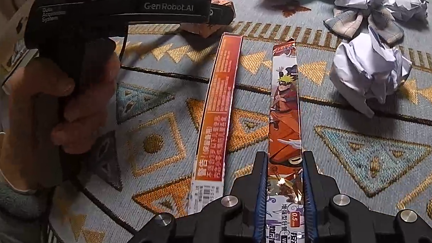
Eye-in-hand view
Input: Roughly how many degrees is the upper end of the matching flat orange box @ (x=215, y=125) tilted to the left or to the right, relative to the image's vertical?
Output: To the right by 10°.
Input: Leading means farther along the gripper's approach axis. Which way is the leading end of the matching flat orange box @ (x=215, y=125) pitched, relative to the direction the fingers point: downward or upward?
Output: Upward.
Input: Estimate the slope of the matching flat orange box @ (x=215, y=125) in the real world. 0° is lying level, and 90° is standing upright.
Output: 1°.
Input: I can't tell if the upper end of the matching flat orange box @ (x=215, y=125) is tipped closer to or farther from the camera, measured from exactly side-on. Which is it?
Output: Farther from the camera.
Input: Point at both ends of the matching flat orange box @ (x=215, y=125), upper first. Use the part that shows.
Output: (x=235, y=34) and (x=203, y=216)
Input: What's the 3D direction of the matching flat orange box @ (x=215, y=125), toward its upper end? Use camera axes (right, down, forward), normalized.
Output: x=0.16, y=-0.86, z=0.49
